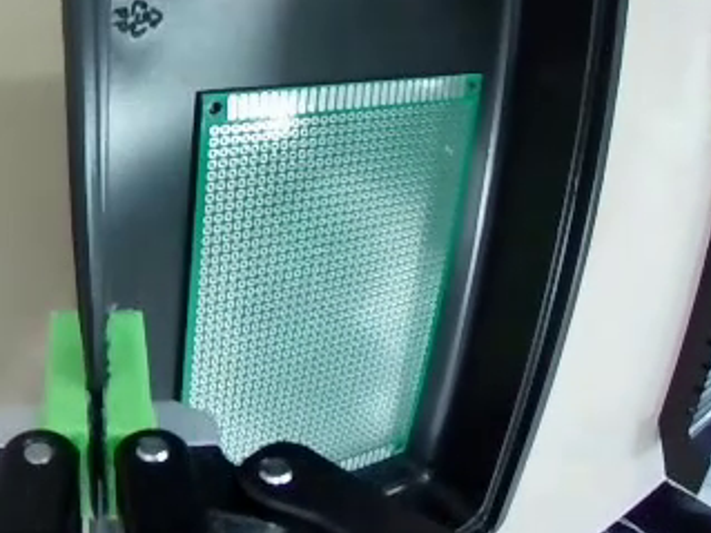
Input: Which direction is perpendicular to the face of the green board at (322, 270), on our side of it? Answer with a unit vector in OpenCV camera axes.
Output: [0.54, 0.46, -0.71]
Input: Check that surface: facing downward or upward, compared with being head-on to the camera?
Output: Down.
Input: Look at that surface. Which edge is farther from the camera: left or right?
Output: Right.
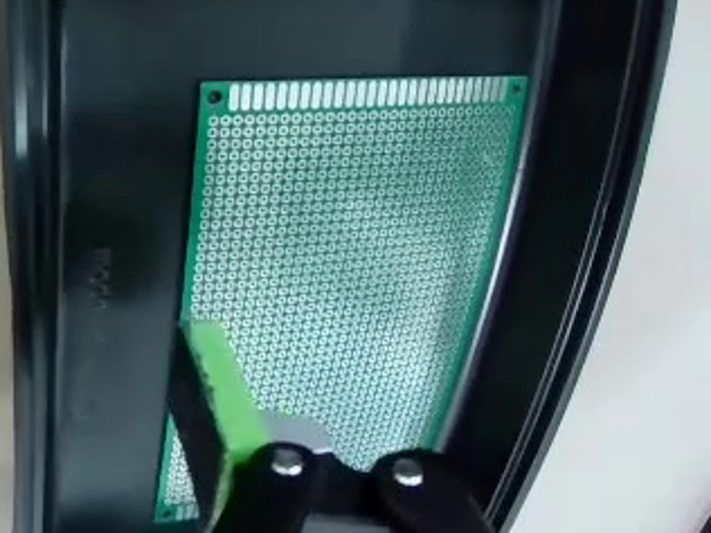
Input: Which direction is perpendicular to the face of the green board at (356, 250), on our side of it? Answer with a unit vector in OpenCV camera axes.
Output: [0.44, 0.50, -0.75]
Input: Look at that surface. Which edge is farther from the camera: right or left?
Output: Right.
